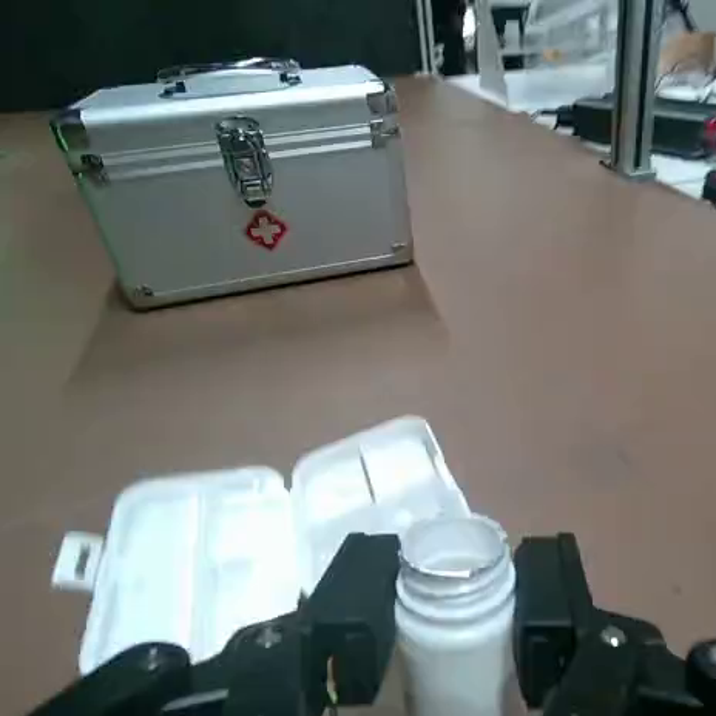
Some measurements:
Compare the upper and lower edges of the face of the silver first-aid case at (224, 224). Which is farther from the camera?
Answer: the lower edge
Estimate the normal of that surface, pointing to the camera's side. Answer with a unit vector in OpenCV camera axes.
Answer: x=0.13, y=0.49, z=-0.86
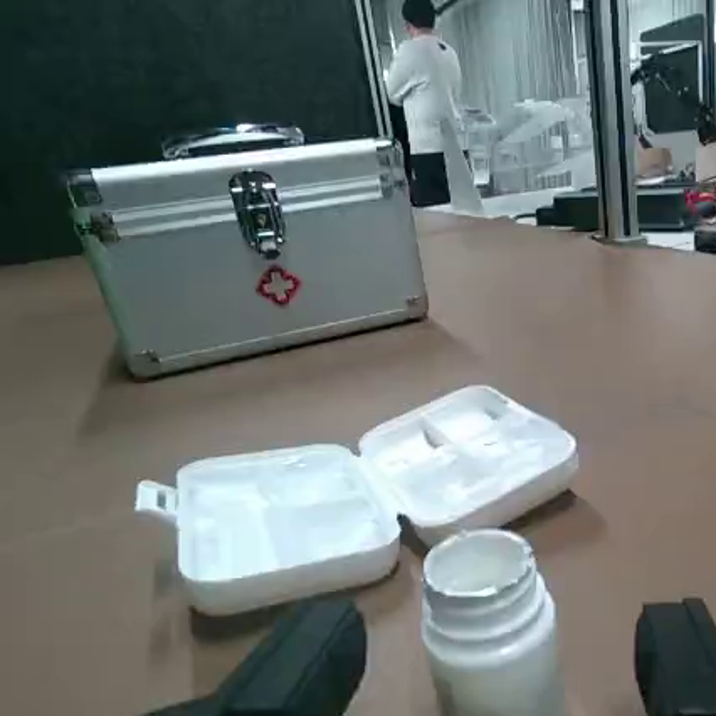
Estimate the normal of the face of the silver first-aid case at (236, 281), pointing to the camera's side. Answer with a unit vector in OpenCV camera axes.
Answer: x=0.20, y=0.24, z=-0.95
